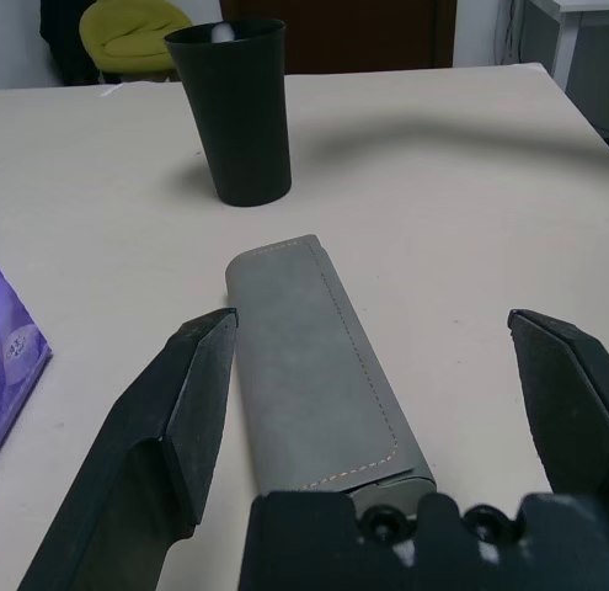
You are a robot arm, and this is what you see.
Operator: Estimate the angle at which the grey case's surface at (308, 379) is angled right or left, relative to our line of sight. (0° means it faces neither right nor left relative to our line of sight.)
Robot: left by 9°
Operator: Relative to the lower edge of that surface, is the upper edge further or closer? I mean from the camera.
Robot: further
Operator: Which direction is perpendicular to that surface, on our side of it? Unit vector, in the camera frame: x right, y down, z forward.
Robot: [-0.12, -0.78, -0.62]
